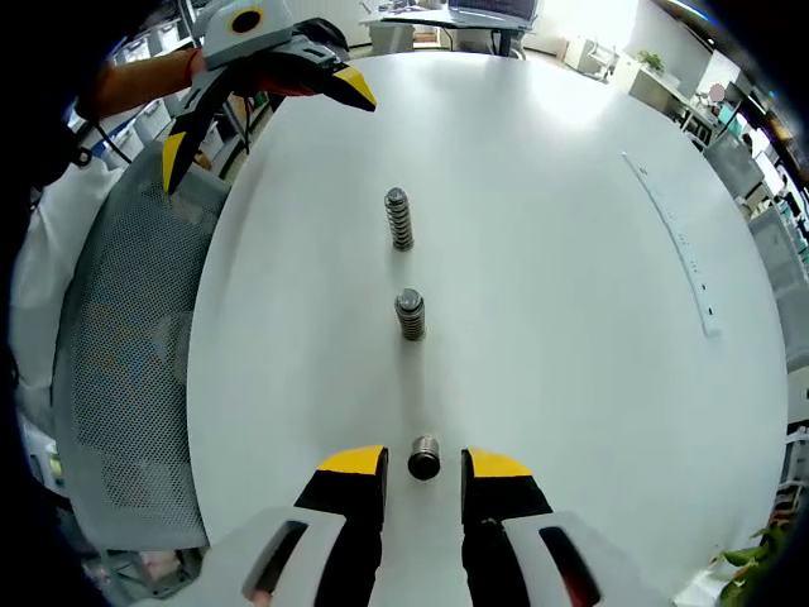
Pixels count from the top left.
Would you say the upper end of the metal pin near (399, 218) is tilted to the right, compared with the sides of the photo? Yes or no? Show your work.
Ends: upper (394, 187); lower (404, 250)
Result: no
